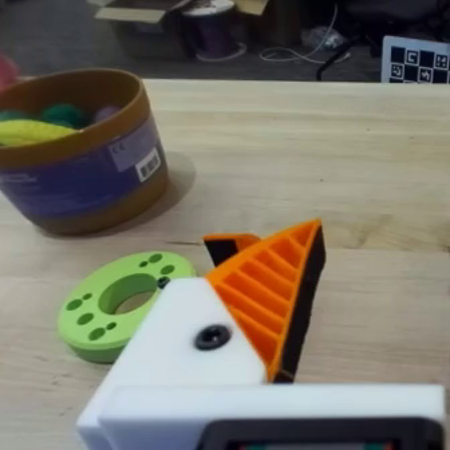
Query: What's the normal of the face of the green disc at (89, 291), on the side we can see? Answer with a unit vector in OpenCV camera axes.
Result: (-0.28, -0.75, -0.60)
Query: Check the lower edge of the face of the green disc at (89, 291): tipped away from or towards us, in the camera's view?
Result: towards
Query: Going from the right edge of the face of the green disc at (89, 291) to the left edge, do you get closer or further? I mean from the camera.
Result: further
